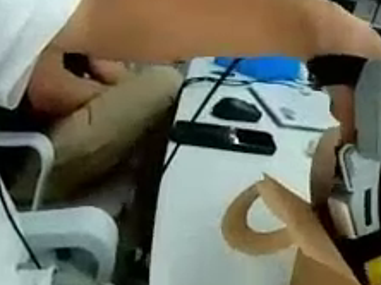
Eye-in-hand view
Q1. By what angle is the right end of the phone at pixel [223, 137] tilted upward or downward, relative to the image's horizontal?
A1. Downward by 7°

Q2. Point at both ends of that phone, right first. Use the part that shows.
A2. [276, 144] and [171, 131]

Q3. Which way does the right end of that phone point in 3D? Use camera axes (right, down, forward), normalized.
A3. x=0.99, y=0.12, z=-0.05

